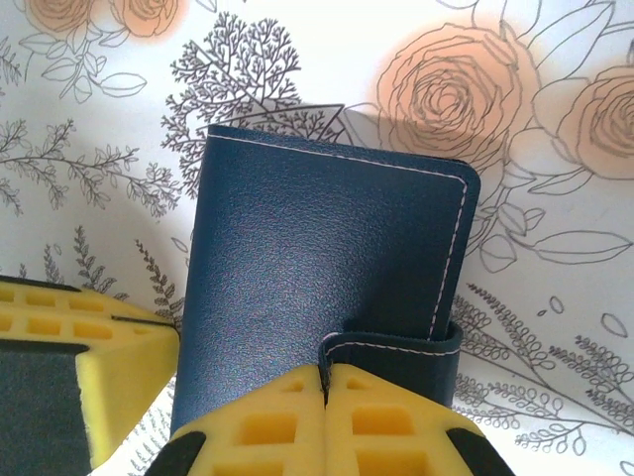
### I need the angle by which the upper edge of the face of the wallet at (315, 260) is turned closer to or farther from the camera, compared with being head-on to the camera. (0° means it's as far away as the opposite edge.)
Closer to the camera by 9 deg

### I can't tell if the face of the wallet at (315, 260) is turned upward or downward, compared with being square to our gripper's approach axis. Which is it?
Upward

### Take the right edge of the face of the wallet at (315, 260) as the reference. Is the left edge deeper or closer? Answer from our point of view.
Deeper

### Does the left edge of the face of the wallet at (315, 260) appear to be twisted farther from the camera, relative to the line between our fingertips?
Yes

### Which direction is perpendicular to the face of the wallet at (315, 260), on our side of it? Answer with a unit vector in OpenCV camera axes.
x=-0.32, y=0.10, z=-0.94

